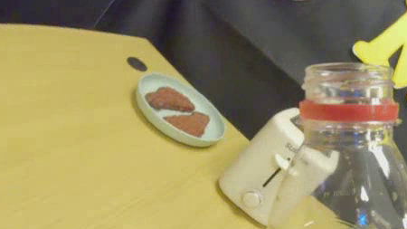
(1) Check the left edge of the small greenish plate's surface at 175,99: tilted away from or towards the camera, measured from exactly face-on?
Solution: Towards
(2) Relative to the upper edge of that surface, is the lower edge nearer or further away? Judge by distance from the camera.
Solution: Nearer
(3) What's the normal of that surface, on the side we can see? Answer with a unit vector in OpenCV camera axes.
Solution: [0.51, -0.74, -0.43]
